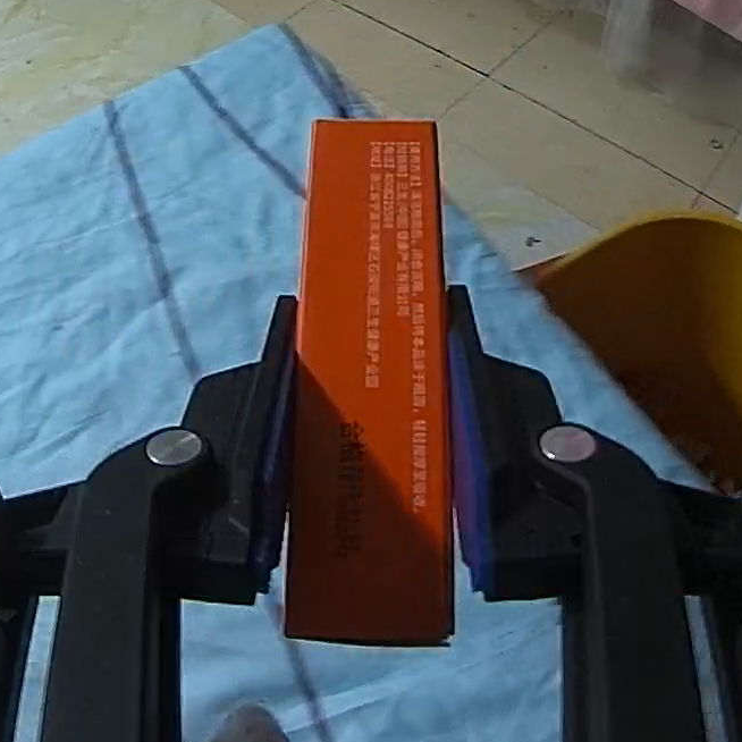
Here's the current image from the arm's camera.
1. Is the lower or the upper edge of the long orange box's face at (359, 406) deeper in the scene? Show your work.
Normal (right, down, forward): [-0.03, -0.30, -0.96]
Result: the upper edge
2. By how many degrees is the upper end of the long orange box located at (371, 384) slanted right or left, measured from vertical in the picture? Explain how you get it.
Ends: upper (371, 119); lower (370, 645)
Result: 0 deg
